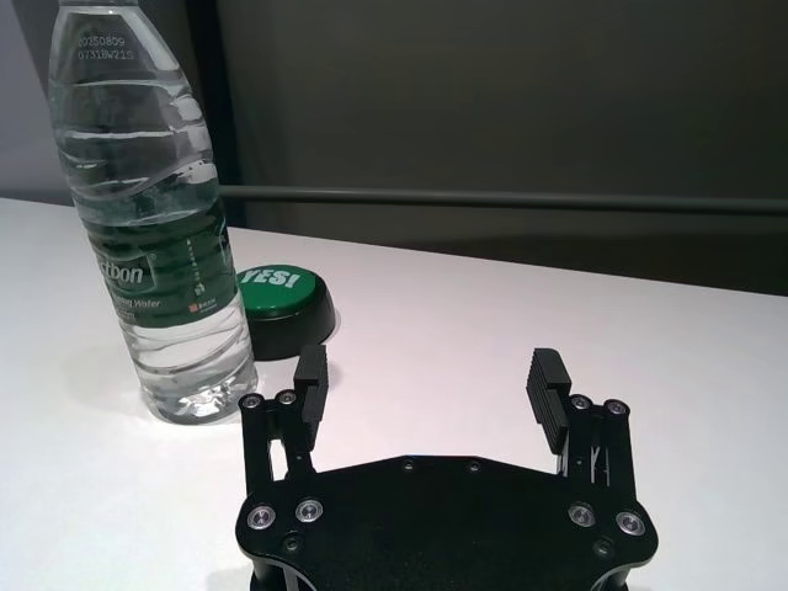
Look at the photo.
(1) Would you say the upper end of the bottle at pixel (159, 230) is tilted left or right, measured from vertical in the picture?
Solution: left
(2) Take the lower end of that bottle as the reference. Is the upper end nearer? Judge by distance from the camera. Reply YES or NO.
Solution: YES
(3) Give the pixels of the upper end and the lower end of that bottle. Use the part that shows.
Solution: (97, 0) and (211, 421)
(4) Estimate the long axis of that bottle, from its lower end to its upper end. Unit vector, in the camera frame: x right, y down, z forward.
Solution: x=0.00, y=-0.86, z=-0.51
